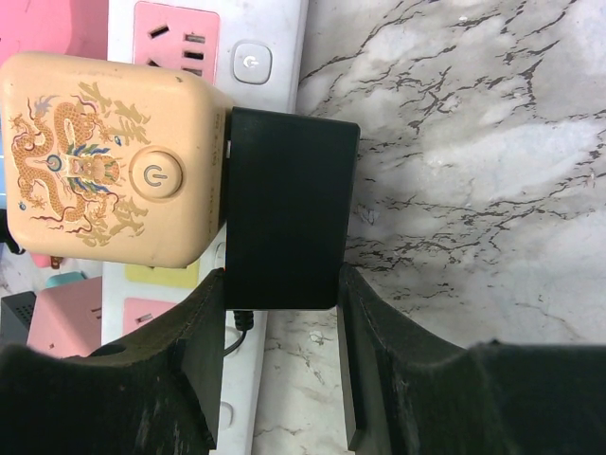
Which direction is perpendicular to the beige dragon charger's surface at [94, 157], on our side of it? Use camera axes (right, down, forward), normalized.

[0.04, 0.18, -0.98]

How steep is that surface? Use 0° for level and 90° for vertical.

35°.

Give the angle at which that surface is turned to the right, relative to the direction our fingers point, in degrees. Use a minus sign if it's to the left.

4

